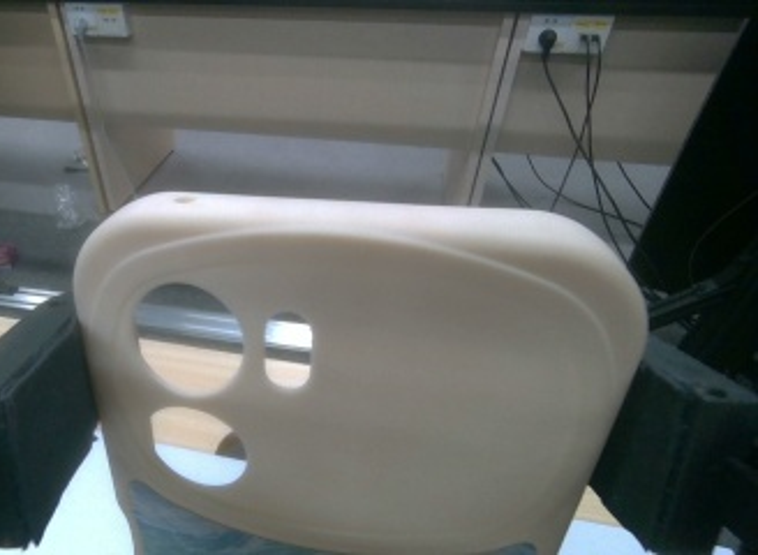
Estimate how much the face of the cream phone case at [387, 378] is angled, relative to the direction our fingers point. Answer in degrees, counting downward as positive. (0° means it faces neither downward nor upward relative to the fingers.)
4
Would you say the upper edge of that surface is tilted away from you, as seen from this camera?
nope
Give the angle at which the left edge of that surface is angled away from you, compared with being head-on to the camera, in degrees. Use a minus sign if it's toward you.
-3
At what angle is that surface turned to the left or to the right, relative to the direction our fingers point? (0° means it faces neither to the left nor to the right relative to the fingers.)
9° left
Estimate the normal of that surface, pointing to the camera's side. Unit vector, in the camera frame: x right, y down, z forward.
(0.05, 0.36, -0.93)
